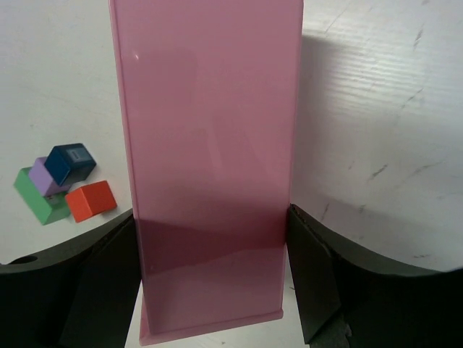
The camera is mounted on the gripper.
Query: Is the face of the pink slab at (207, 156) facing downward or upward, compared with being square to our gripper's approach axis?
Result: upward
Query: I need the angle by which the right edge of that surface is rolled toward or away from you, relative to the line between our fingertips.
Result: 10 degrees away from me
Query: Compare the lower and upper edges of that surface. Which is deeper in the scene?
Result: the lower edge
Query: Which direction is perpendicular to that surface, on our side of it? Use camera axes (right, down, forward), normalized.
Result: x=0.18, y=0.28, z=-0.94
